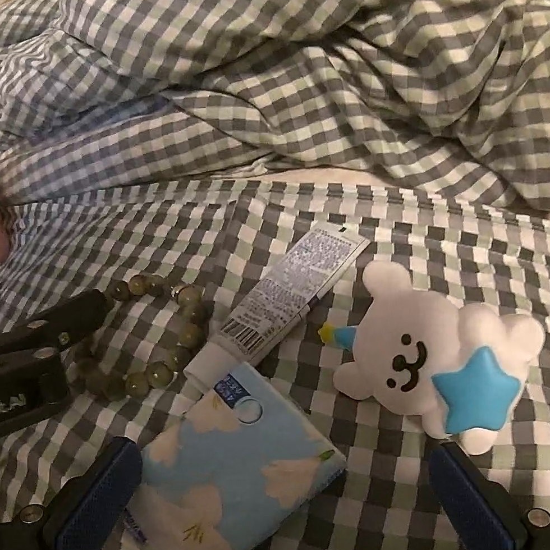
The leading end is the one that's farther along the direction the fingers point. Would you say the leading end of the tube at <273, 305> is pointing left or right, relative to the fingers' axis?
right
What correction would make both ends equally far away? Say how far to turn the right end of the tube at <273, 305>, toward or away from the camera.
turn it 35 deg toward the camera
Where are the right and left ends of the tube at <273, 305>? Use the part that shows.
<354, 226> and <194, 386>
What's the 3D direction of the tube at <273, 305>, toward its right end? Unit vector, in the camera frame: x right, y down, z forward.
(0.61, -0.56, 0.57)
